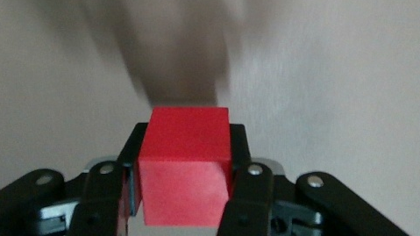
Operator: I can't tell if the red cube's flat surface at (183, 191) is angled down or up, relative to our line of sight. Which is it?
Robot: down
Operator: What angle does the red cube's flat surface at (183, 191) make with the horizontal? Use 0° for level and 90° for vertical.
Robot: 2°
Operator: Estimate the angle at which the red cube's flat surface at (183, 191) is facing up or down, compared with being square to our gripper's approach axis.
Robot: 15° down
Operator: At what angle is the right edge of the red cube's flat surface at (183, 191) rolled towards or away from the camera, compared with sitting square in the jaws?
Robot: 1° towards the camera
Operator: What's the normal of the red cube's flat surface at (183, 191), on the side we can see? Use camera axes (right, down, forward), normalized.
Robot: [-0.01, 0.56, -0.83]
